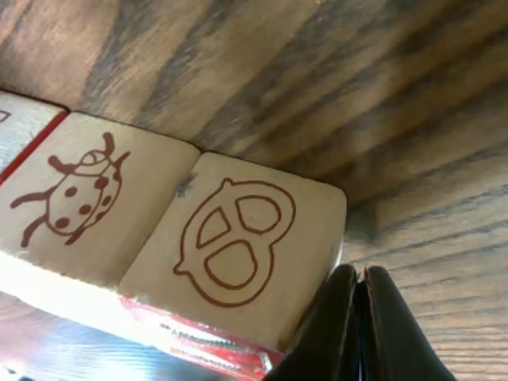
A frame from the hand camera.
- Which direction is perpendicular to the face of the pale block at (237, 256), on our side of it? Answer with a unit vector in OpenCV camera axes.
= (-0.13, -0.41, -0.90)
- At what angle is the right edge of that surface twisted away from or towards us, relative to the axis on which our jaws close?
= Away by 4°
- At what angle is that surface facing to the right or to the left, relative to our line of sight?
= Left by 10°
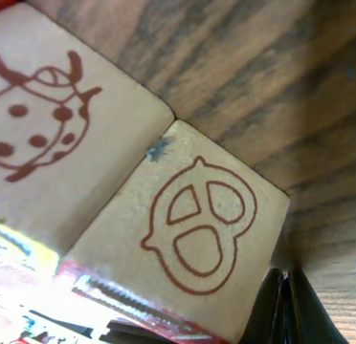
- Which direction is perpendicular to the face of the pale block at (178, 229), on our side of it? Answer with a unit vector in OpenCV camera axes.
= (0.33, -0.33, -0.88)
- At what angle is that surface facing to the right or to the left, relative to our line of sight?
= Right by 19°
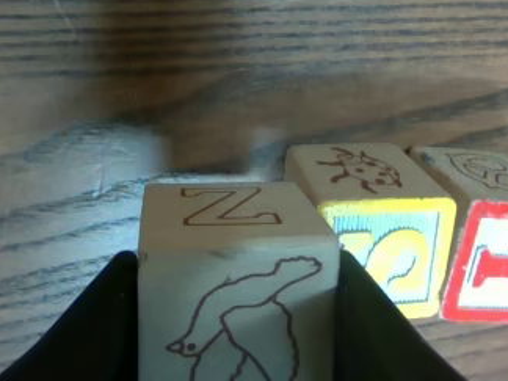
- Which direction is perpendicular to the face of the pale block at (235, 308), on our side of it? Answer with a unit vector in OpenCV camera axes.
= (0.13, 0.26, -0.96)
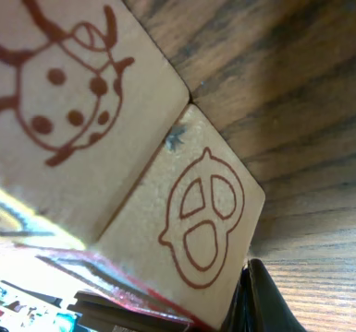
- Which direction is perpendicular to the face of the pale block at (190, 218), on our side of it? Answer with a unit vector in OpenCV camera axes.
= (0.62, -0.06, -0.78)
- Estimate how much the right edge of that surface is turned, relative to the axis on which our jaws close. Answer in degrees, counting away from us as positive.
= 51
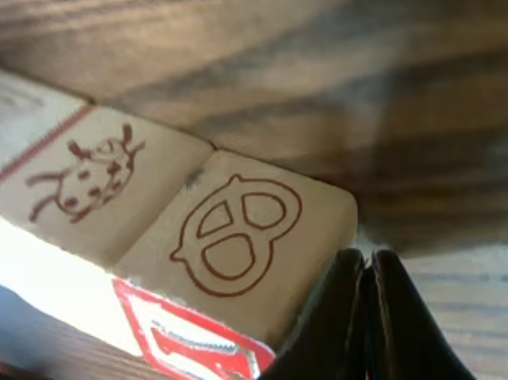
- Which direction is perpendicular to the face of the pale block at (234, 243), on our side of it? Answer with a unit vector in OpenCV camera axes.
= (-0.13, -0.62, -0.78)
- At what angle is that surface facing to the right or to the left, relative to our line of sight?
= Left by 11°
